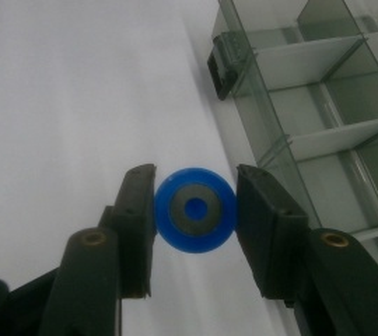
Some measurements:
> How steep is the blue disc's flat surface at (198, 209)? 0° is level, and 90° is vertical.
19°
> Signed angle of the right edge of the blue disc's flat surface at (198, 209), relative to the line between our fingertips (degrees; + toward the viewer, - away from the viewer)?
5
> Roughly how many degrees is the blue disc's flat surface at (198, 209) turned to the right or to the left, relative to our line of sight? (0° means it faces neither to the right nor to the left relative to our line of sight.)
To the right by 1°
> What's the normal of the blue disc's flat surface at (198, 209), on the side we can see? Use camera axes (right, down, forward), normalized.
[-0.01, -0.04, -1.00]
